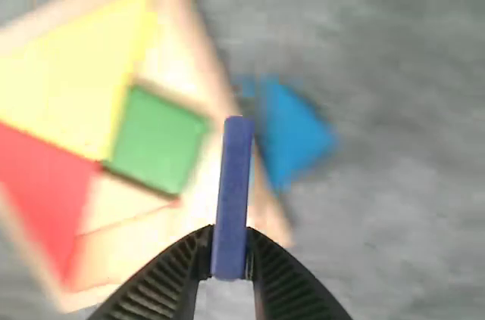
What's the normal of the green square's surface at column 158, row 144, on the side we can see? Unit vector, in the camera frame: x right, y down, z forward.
x=-0.12, y=0.25, z=-0.96

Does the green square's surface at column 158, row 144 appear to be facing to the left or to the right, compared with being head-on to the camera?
to the left

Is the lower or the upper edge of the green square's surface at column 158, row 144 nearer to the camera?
the upper edge

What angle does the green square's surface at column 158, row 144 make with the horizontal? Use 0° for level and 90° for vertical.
2°

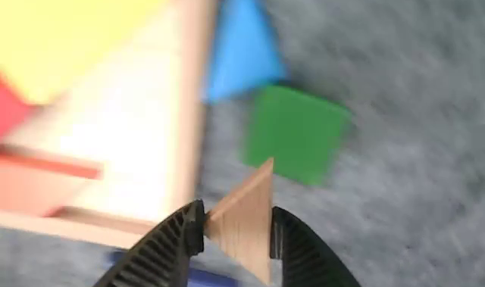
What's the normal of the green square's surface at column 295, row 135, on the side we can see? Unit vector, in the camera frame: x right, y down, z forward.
x=-0.05, y=0.40, z=-0.91

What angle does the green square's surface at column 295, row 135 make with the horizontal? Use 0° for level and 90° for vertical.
3°

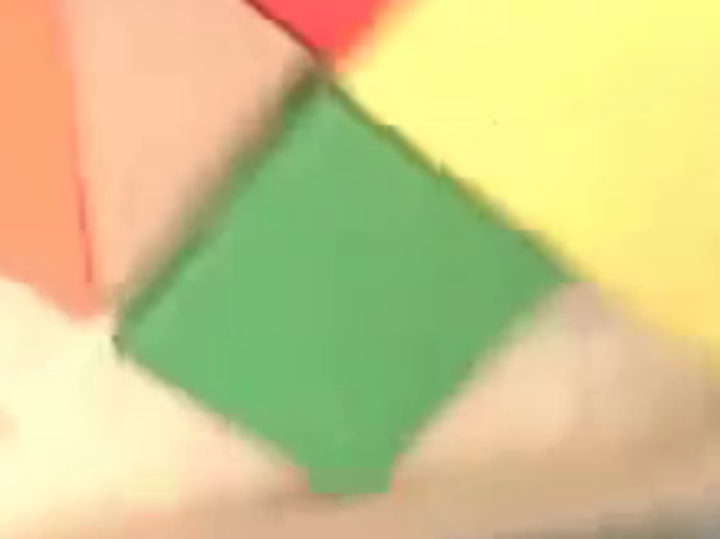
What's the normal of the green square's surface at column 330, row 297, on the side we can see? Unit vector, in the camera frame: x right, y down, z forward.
x=0.32, y=0.41, z=-0.86

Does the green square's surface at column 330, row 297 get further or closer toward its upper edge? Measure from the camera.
closer

